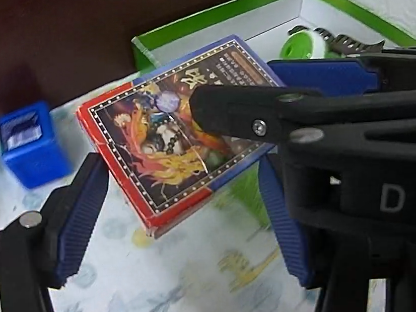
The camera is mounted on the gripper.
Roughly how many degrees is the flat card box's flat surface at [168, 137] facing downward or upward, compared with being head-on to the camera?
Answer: upward by 25°
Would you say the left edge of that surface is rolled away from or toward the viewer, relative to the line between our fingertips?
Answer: toward the viewer
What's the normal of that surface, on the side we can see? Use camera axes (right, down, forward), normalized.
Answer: [0.22, -0.38, -0.90]
